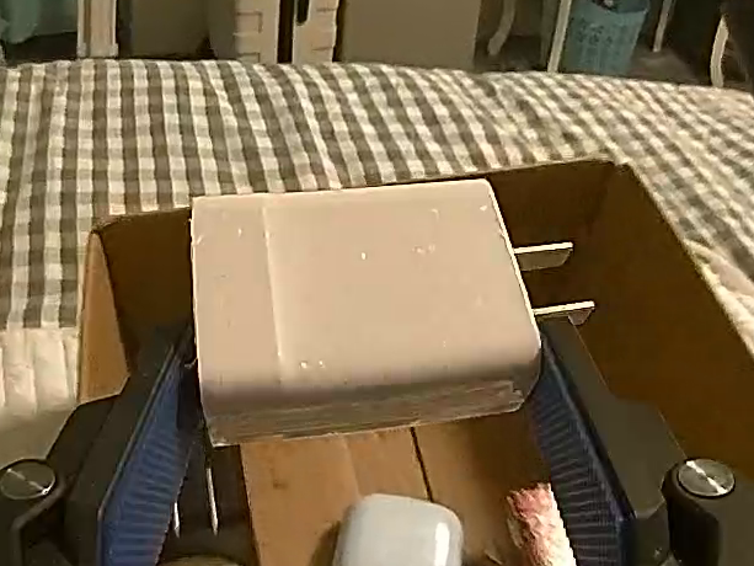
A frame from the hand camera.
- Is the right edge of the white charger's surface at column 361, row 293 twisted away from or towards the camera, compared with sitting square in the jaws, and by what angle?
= away by 4 degrees
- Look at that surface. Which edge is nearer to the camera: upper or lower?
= lower
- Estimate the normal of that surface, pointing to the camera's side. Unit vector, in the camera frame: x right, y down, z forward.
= [0.10, -0.55, -0.83]
